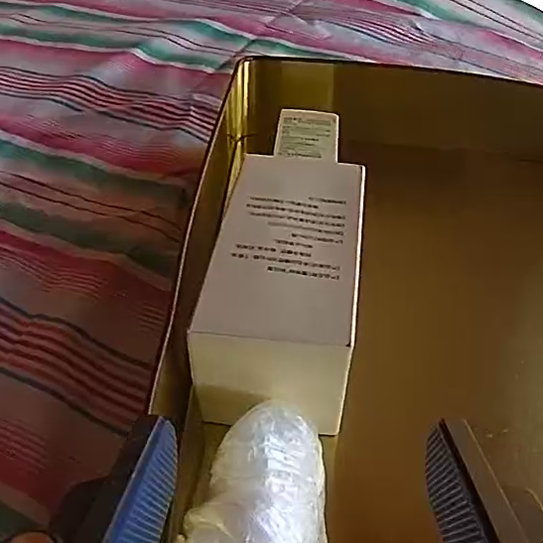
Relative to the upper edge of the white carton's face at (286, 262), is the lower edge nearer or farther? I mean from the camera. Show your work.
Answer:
Normal (right, down, forward): (0.04, -0.70, -0.71)
Result: nearer
